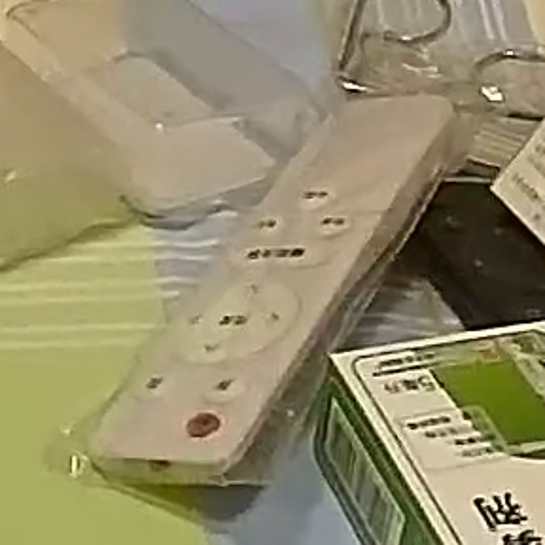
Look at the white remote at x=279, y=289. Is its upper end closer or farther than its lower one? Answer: farther
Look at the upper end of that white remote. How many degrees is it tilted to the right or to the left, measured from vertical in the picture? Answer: right by 36 degrees
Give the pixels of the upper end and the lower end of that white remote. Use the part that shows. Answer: x=427, y=87 and x=133, y=493
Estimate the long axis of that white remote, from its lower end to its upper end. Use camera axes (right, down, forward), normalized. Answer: x=0.44, y=-0.61, z=0.66
